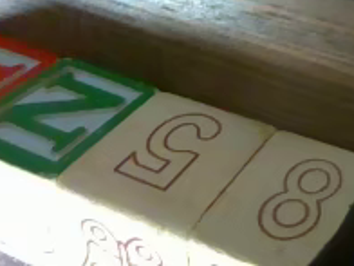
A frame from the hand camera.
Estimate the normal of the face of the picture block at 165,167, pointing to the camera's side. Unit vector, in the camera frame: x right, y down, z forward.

(-0.16, -0.72, -0.67)

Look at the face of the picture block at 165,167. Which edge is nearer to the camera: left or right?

right

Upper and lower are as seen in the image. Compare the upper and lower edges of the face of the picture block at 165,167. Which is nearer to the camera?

lower

